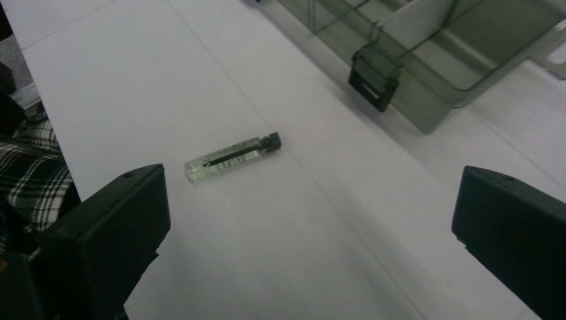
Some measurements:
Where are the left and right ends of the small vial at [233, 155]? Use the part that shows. [185, 172] and [279, 139]
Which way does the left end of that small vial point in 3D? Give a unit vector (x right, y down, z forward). (-0.95, 0.33, -0.03)
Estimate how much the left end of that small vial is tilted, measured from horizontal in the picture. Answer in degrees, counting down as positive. 19
